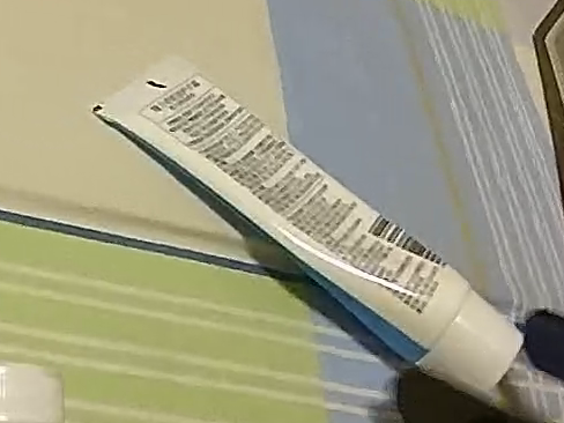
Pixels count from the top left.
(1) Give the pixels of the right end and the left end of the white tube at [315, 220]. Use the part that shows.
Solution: [499, 380] and [121, 70]
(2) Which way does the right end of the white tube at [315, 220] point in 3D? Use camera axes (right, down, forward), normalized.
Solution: (0.76, 0.60, -0.24)
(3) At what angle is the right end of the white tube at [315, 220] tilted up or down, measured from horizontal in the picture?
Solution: Down by 39 degrees.
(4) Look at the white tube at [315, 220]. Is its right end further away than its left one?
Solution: Nope.
